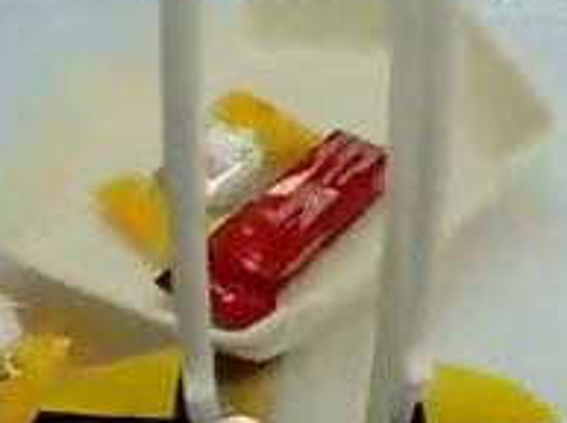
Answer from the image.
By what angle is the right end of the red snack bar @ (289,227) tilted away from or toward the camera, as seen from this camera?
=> Away by 33°
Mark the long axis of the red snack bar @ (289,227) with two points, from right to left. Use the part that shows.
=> (374,143) and (203,309)
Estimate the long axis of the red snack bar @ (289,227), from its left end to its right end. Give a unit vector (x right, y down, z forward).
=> (0.61, -0.58, 0.53)
